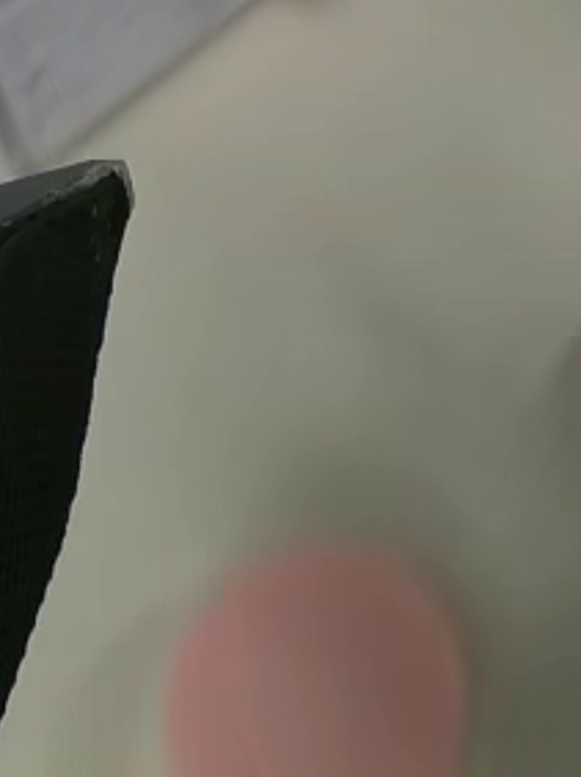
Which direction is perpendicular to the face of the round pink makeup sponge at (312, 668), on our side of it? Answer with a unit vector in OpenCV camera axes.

(0.00, -0.38, -0.93)

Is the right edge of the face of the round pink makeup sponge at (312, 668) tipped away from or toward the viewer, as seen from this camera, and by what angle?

Away from the viewer by 1 degree.

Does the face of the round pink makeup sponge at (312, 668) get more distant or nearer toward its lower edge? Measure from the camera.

Nearer.

